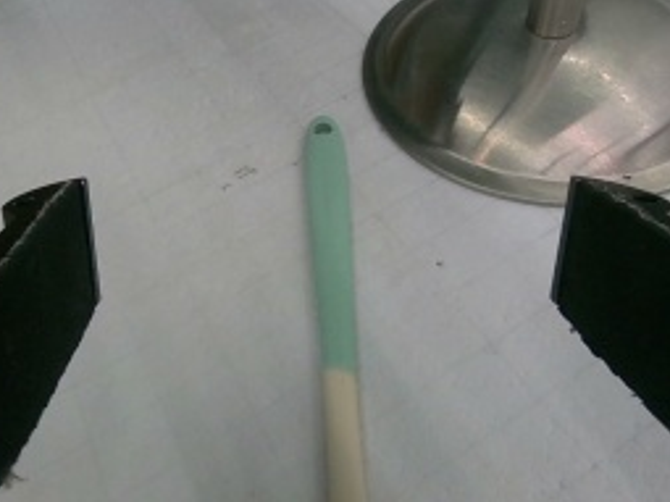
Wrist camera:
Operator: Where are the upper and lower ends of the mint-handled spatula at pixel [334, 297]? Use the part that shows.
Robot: [321, 116] and [350, 500]
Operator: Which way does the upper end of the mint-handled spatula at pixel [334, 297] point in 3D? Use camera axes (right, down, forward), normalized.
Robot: x=-0.06, y=-0.85, z=0.52
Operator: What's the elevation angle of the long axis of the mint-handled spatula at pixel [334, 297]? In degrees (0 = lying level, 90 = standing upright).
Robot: 1°
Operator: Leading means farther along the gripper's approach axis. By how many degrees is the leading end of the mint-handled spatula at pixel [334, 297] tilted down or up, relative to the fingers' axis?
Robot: up by 34°
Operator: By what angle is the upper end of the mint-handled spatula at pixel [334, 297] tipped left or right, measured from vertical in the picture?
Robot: left by 4°
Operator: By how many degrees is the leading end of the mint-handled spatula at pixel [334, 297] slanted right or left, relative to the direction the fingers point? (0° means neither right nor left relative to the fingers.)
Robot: 0°
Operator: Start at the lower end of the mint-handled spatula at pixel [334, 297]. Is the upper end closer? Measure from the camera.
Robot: no
